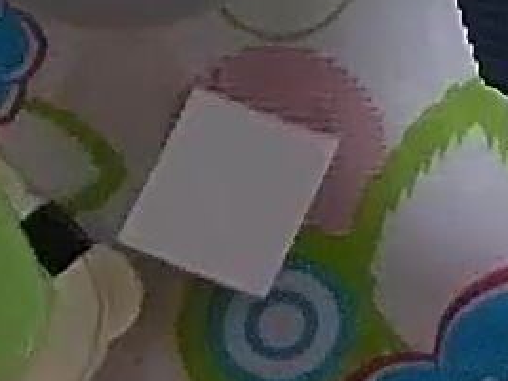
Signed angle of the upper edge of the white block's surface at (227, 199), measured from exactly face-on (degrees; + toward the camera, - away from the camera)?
1

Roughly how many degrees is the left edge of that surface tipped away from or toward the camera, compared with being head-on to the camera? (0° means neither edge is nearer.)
1 degree away from the camera.

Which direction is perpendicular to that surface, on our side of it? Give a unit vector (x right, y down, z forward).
[0.00, 0.00, -1.00]

